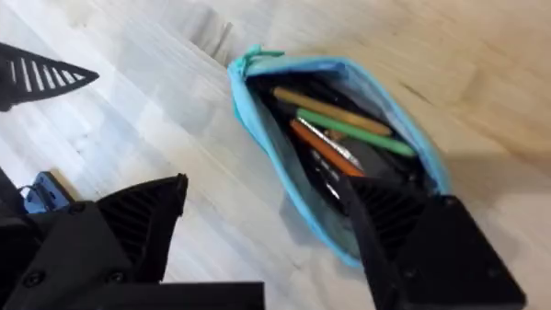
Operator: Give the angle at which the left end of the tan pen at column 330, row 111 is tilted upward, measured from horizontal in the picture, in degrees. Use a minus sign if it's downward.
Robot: 20
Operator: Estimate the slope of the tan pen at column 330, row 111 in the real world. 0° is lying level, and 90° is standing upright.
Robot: 8 degrees
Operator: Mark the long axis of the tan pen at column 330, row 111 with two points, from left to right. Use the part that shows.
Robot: column 273, row 90 and column 391, row 133
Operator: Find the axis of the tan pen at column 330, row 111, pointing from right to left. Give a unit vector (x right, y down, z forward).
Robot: (-0.91, -0.37, 0.20)
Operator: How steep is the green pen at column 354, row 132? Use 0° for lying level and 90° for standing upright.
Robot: 3 degrees
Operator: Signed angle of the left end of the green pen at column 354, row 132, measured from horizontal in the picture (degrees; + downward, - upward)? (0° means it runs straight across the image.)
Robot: -19
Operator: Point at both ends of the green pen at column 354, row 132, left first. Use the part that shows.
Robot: column 297, row 112 and column 415, row 153
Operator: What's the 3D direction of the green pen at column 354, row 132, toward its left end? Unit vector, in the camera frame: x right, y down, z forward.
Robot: (-0.88, -0.36, 0.29)
